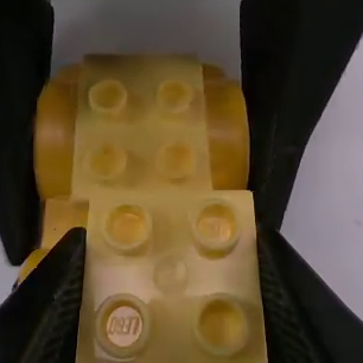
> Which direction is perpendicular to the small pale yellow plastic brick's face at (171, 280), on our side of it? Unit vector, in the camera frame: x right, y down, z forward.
[0.07, -0.32, -0.95]
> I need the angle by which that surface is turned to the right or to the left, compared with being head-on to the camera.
To the right by 3 degrees
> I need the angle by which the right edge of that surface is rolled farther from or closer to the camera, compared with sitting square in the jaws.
Farther from the camera by 4 degrees
